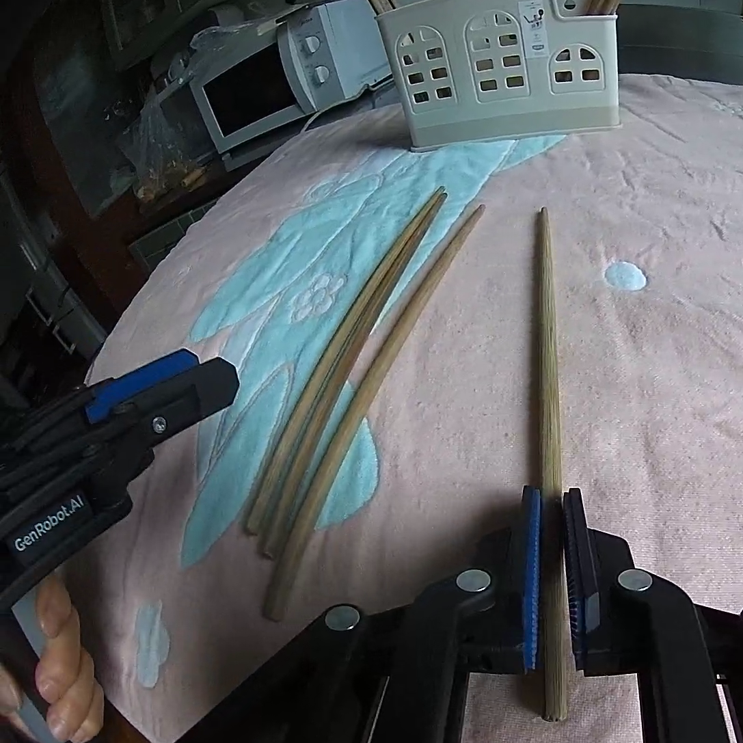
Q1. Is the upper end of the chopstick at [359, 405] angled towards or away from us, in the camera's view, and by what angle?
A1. away by 28°

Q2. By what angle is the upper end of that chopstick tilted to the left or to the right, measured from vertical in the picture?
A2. right by 27°

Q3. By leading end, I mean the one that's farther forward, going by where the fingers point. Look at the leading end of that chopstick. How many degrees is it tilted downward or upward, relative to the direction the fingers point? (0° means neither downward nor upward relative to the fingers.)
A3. up by 42°

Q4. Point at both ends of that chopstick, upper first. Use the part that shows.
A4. [482, 205] and [269, 619]

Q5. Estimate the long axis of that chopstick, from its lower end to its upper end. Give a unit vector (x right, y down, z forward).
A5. x=0.45, y=-0.79, z=0.42

